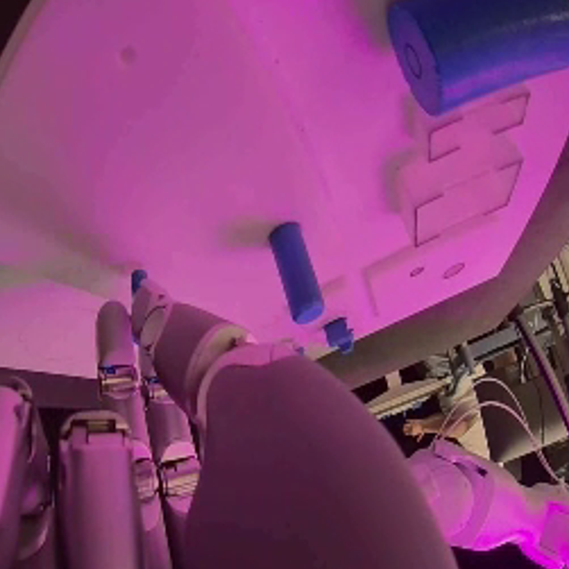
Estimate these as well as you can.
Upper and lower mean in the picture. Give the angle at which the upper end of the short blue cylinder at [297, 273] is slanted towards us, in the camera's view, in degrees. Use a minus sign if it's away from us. -32
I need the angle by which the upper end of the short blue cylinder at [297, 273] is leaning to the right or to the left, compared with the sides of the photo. left by 19 deg
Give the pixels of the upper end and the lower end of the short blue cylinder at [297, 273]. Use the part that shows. [280, 225] and [313, 321]
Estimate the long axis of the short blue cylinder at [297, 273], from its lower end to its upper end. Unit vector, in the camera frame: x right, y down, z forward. (-0.31, -0.80, 0.52)
